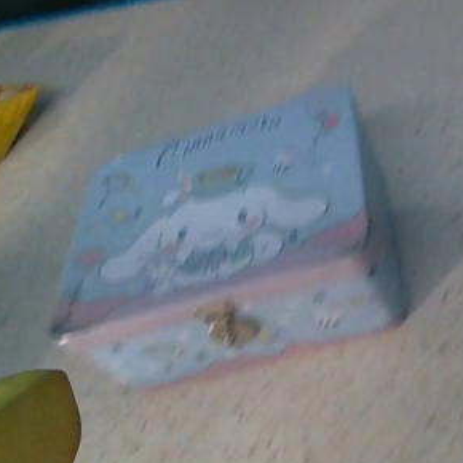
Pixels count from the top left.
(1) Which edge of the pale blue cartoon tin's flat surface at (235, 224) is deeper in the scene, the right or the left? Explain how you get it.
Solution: Normal (right, down, forward): [-0.45, -0.58, -0.68]
Result: left
